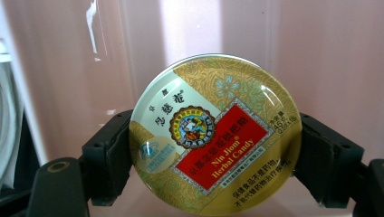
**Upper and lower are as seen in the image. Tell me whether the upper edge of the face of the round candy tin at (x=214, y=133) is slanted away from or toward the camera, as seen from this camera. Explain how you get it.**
Normal (right, down, forward): [-0.01, 0.24, -0.97]
Result: Toward the camera.

